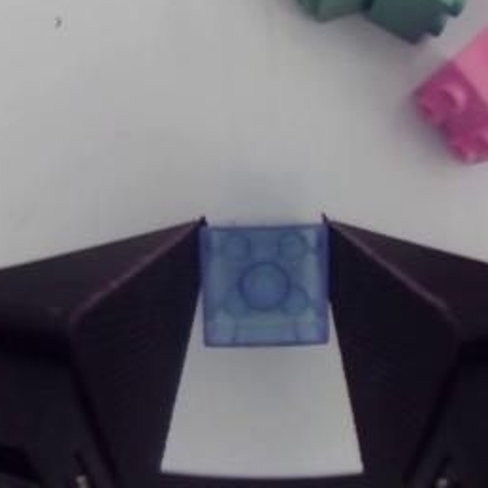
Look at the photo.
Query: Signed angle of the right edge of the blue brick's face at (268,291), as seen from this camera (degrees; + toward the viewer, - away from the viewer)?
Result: 0
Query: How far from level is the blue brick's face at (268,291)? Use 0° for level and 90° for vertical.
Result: 1°
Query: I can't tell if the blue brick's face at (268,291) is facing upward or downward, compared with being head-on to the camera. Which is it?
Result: down
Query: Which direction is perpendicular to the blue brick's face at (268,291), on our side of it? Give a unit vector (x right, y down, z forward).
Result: x=-0.05, y=0.11, z=-0.99
